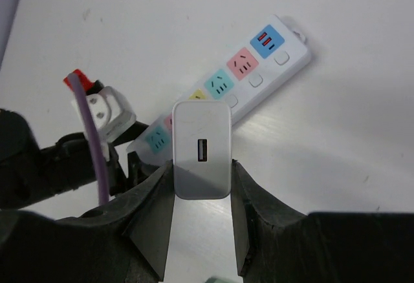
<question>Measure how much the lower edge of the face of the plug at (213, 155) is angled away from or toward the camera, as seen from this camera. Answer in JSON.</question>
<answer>{"direction": "away", "degrees": 12}</answer>
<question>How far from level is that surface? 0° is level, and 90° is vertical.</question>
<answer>28°</answer>
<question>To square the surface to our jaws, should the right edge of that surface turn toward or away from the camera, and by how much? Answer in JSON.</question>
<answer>{"turn": "toward", "degrees": 3}</answer>
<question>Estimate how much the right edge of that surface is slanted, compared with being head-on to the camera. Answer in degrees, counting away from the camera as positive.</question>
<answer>2</answer>
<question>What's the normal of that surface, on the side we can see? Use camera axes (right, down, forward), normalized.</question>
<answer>x=0.01, y=0.15, z=-0.99</answer>
